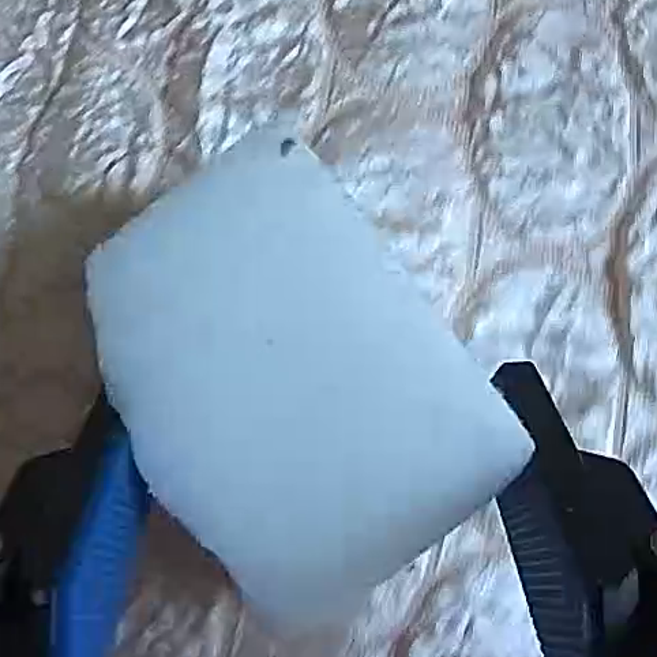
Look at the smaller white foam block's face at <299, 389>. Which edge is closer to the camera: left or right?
right
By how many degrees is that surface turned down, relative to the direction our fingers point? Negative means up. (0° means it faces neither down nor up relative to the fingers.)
-36
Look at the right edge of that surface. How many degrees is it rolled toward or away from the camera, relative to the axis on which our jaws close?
toward by 9°
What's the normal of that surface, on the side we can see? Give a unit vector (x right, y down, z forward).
[-0.12, -0.18, -0.98]
